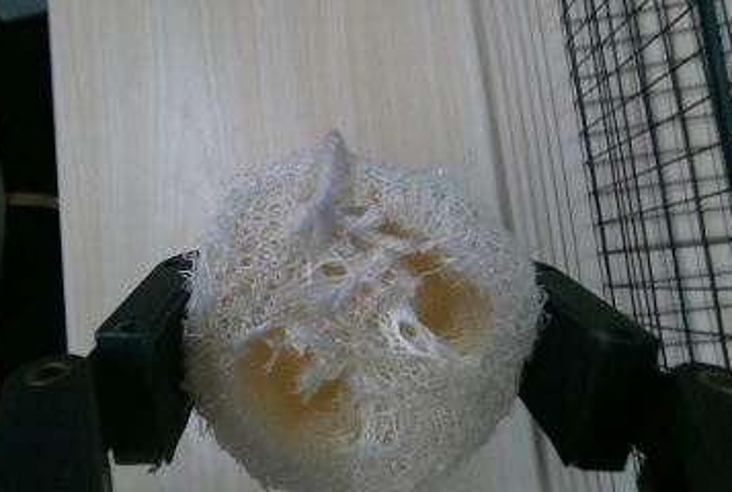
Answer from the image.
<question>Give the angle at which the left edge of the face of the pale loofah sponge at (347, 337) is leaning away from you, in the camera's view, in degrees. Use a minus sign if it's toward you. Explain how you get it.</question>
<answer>Normal (right, down, forward): [0.06, 0.15, -0.99]
Result: -1</answer>
